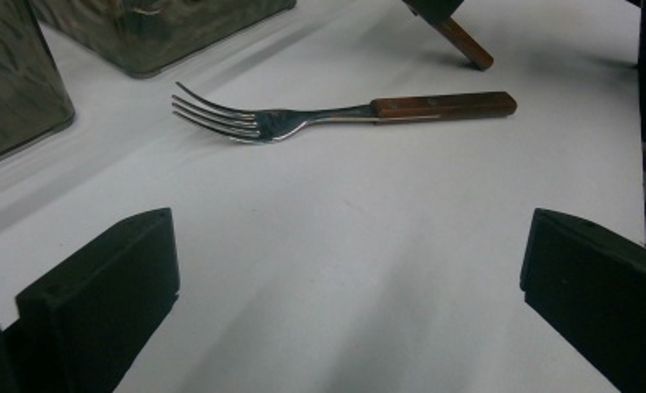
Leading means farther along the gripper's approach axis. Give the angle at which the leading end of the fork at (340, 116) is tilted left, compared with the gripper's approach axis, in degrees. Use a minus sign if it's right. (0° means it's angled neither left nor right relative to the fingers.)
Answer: -74
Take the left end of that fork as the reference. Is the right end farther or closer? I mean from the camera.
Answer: Farther
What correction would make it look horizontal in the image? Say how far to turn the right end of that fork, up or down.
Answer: Turn it down by 5°
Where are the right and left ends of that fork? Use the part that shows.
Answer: (516, 101) and (177, 131)
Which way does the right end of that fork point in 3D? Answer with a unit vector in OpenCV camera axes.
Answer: x=0.96, y=-0.14, z=0.26
